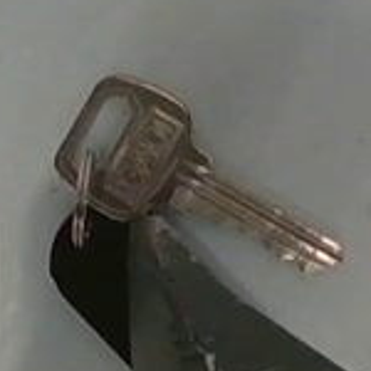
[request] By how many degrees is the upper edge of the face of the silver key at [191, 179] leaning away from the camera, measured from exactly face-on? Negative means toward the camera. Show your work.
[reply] Normal (right, down, forward): (0.03, -0.02, -1.00)
Result: 2
